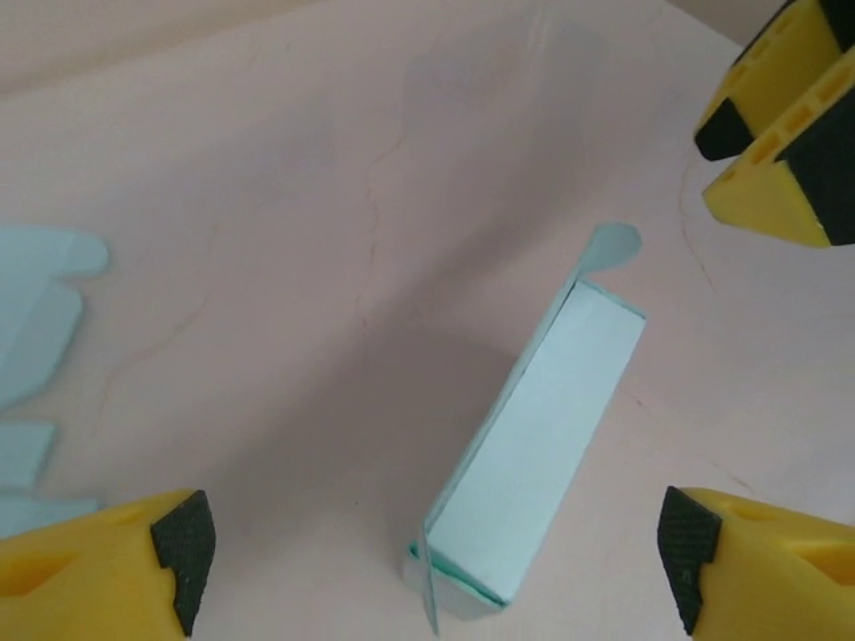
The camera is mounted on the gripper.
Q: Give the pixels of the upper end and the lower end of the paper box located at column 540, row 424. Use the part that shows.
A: column 636, row 228 and column 437, row 632
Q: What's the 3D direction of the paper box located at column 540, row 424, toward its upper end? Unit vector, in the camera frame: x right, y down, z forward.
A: [0.51, -0.72, 0.47]
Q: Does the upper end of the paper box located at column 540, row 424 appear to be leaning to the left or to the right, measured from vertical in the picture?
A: right
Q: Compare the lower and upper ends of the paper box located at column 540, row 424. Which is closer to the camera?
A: lower
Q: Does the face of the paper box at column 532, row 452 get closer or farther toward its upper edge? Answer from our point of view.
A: farther
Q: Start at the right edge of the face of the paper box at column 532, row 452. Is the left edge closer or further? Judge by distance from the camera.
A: closer
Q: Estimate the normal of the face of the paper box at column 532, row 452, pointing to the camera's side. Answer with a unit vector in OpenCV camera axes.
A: [0.09, -0.51, -0.86]
